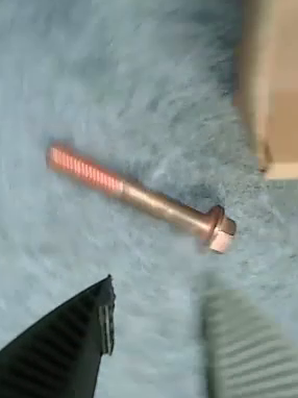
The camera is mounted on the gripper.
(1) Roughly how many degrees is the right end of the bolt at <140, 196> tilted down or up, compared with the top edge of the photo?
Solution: down by 25°
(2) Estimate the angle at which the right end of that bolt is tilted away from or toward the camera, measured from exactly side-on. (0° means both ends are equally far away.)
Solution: away by 8°
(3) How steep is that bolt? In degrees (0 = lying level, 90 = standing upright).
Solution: 0°
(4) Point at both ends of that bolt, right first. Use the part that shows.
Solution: <232, 240> and <46, 152>
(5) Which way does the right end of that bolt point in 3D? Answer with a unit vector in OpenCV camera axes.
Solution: (0.89, 0.42, 0.15)
